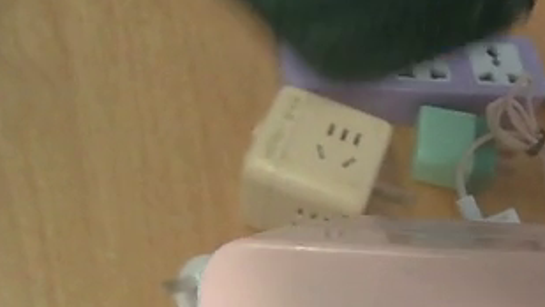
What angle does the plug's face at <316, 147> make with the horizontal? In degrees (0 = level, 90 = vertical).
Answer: 0 deg
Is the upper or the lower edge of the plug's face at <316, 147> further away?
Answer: upper
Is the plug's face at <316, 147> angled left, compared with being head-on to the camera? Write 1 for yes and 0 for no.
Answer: 0
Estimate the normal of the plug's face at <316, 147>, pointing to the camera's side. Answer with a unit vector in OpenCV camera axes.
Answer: (0.10, -0.57, -0.82)
